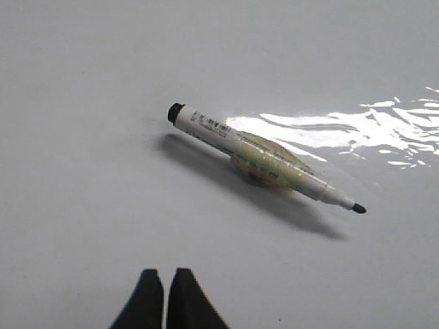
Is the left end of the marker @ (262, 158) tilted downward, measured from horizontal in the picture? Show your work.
Ends: left (170, 108); right (364, 213)
Result: No.
